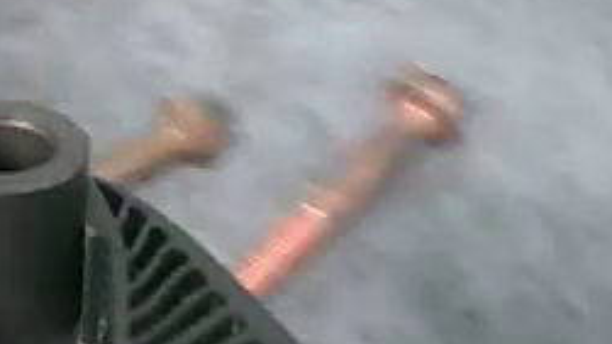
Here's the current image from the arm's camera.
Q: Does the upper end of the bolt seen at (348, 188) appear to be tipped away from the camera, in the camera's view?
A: Yes
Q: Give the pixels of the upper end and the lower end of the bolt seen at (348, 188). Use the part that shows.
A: (450, 85) and (248, 289)
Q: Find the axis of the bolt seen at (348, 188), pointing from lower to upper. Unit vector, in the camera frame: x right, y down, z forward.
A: x=0.67, y=-0.68, z=0.29
